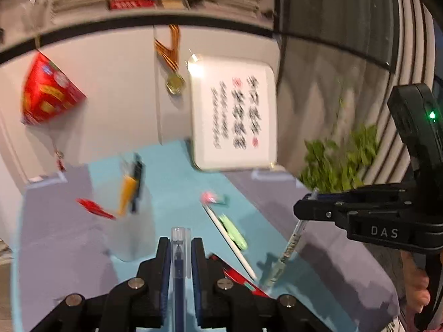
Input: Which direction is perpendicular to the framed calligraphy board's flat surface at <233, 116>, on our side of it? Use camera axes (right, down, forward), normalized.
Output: x=0.29, y=0.17, z=-0.94
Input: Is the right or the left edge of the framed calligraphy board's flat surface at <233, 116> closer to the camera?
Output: Left
